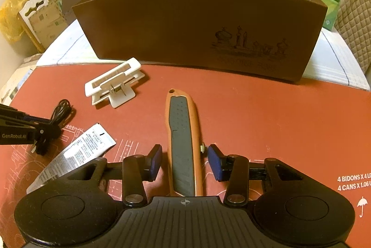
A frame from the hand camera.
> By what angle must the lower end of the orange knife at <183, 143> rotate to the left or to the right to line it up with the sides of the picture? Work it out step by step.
Ends: lower <188, 197>; upper <179, 88>
Result: turn it 5° left
